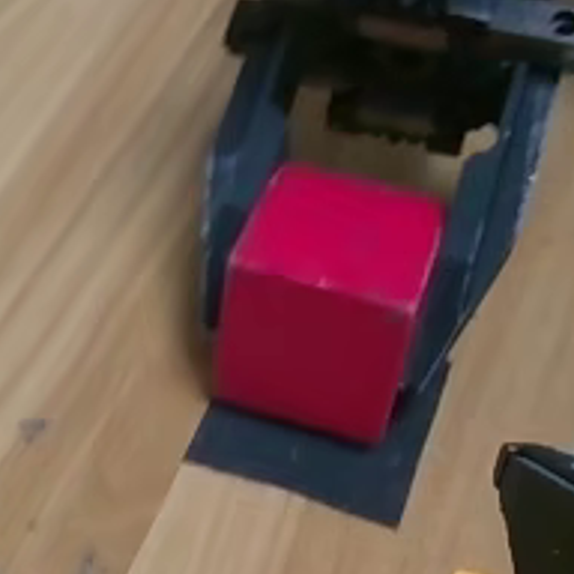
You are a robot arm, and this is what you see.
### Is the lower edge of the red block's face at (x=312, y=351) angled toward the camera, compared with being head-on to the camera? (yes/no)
no

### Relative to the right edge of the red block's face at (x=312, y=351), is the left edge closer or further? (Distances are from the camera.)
further

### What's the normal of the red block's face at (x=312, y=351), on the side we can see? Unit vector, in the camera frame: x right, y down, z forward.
(-0.27, 0.58, -0.77)

